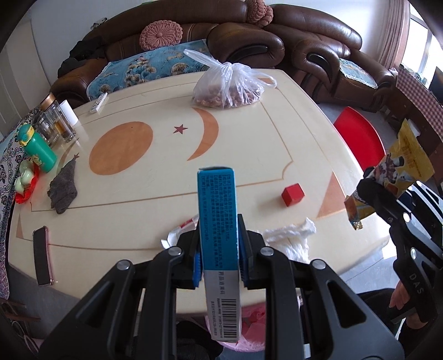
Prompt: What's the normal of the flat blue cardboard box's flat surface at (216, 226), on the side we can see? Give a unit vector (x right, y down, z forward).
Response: x=-0.04, y=-0.06, z=-1.00

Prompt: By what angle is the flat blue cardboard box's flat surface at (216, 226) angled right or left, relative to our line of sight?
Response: 4 deg left.

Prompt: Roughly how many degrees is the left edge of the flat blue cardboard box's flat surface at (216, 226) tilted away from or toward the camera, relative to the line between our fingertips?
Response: 3 deg away.

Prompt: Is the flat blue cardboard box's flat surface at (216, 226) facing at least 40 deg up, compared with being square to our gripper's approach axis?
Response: No.

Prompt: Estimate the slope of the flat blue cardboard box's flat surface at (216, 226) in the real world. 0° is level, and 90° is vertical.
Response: 28 deg.

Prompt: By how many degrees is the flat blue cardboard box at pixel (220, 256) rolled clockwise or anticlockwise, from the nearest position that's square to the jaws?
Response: 4 deg anticlockwise.

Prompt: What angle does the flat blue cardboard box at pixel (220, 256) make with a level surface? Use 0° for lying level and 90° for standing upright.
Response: 31 deg.

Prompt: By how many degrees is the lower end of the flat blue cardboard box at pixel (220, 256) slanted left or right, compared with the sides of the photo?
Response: 4 deg right.

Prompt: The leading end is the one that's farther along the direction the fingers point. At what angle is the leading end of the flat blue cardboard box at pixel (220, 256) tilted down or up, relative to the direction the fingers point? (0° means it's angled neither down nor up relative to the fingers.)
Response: 73 deg up.

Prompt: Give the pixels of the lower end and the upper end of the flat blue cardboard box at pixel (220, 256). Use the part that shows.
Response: (226, 343) and (214, 167)

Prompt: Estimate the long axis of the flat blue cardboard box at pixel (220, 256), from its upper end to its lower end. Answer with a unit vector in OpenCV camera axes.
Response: x=0.06, y=1.00, z=-0.01

